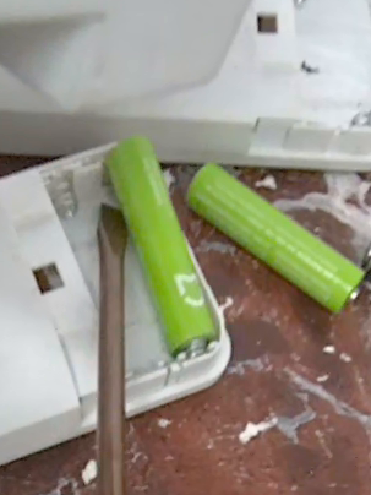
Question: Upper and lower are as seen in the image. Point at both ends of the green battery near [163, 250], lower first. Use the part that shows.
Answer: [198, 353] and [125, 140]

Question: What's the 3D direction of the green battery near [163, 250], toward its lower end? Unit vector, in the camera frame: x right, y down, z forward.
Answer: x=0.33, y=0.81, z=-0.49

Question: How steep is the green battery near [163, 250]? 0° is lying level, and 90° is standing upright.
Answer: 2 degrees

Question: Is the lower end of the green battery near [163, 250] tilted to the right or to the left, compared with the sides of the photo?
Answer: to the right

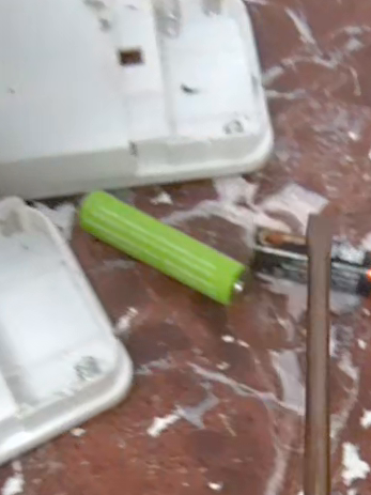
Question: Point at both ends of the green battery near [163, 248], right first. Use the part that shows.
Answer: [240, 288] and [80, 204]

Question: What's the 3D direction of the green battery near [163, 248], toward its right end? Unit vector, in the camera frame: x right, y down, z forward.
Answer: x=0.83, y=0.38, z=-0.41

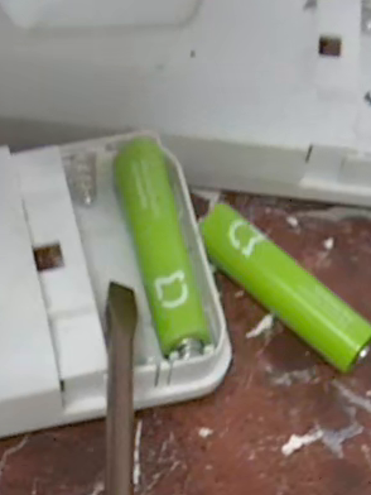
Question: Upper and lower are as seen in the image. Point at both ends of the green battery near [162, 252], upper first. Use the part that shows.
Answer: [134, 138] and [187, 357]

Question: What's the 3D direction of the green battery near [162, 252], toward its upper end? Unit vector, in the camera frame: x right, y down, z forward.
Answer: x=-0.25, y=-0.82, z=0.52

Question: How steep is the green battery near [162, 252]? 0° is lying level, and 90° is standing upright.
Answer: 6 degrees

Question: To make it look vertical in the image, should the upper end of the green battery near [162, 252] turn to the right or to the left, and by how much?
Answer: turn it to the right by 14 degrees

